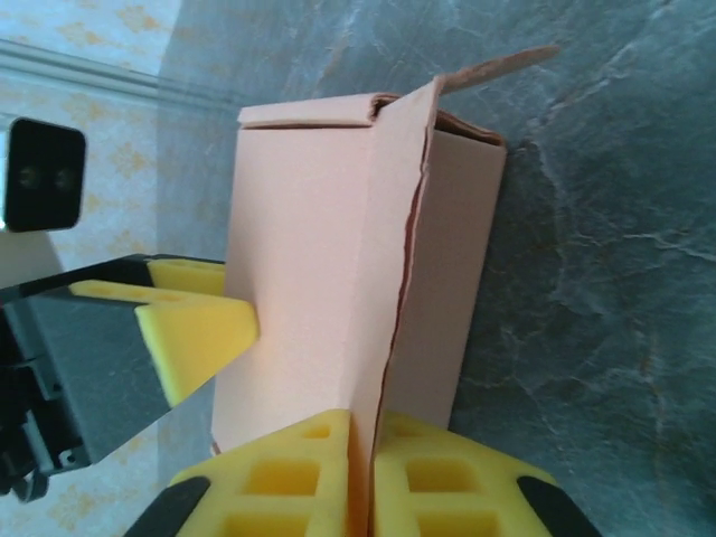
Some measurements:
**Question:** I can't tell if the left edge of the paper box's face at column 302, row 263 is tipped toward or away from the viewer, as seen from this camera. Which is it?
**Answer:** away

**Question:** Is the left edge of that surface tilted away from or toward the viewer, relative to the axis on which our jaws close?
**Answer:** away

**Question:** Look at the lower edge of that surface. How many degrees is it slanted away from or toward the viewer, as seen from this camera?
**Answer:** 3 degrees toward

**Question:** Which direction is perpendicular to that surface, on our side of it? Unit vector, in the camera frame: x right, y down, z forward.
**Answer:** x=-0.83, y=-0.01, z=-0.56

